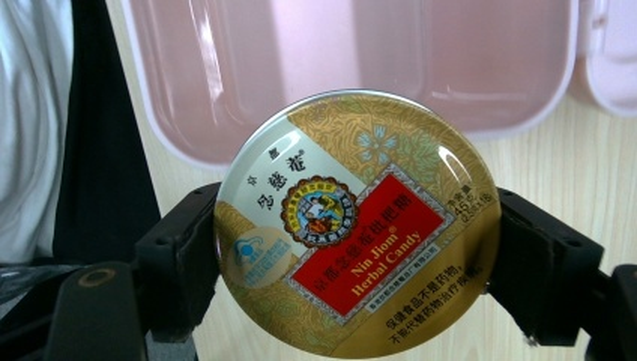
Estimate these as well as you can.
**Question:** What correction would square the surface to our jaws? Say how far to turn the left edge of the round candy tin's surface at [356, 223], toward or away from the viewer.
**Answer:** Turn it 1° toward the viewer.

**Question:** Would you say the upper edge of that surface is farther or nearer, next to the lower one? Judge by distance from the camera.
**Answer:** Nearer.

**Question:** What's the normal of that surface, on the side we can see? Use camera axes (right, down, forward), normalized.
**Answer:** [-0.01, 0.25, -0.97]

